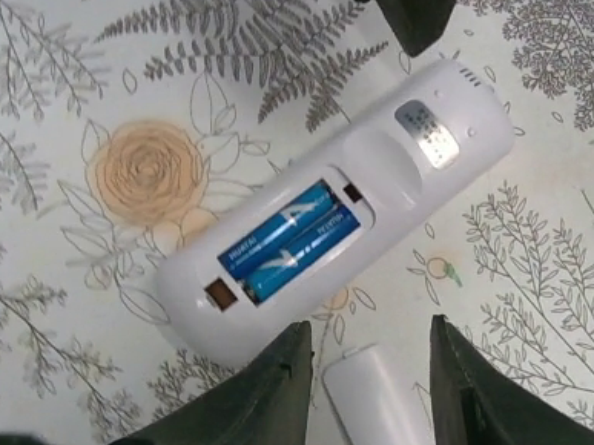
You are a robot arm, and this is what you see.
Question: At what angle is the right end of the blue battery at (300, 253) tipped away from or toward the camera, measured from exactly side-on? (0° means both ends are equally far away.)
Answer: 7° away

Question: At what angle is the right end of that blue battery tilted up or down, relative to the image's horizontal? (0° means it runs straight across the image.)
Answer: 38° up

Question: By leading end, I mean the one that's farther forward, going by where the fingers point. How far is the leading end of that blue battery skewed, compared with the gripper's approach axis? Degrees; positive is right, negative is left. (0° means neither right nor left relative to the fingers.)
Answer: 51

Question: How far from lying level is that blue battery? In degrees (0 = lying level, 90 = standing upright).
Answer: 0°

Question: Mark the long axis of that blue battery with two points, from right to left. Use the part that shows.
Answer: (351, 213) and (249, 294)

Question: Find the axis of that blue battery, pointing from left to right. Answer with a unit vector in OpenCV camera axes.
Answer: x=0.78, y=-0.61, z=0.15

